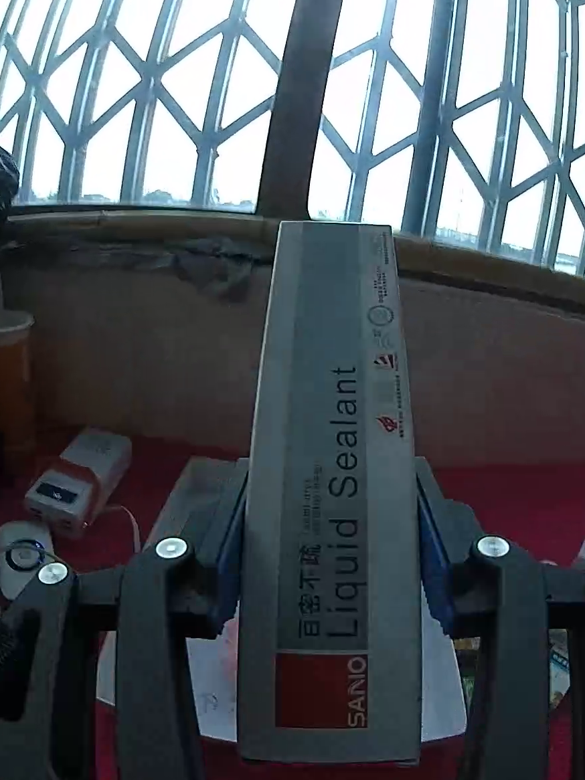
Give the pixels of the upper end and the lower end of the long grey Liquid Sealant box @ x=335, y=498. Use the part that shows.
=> x=337, y=221 and x=332, y=767
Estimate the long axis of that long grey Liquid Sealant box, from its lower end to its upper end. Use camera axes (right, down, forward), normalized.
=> x=0.07, y=-0.85, z=0.52
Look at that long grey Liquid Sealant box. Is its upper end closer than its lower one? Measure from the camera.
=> No.
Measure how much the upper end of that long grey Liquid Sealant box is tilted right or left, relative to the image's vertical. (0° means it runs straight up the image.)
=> 1° right.
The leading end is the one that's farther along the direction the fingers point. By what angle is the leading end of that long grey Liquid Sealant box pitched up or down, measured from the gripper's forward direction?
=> 39° up.
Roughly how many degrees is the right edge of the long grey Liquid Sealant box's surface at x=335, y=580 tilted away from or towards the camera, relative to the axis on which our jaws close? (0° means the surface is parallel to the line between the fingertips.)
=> 1° towards the camera.
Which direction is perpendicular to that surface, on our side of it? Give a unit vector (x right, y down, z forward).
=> x=-0.08, y=-0.56, z=-0.82
